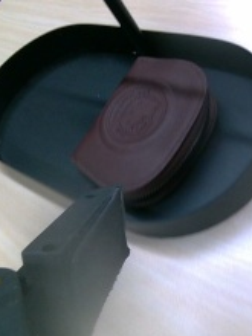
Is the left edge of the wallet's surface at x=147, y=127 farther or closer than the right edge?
farther
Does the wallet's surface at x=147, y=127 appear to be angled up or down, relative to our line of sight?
up
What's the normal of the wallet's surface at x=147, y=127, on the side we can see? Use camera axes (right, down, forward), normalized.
x=-0.53, y=-0.42, z=-0.74
